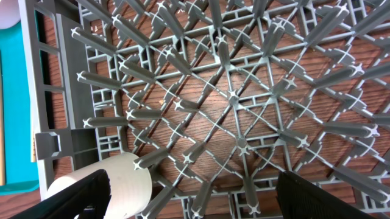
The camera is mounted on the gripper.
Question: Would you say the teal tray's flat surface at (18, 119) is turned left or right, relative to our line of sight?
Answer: Left.

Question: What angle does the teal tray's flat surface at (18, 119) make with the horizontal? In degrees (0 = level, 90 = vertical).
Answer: 1°.

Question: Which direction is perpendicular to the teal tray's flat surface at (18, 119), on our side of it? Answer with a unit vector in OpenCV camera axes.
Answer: x=-0.19, y=-0.03, z=-0.98

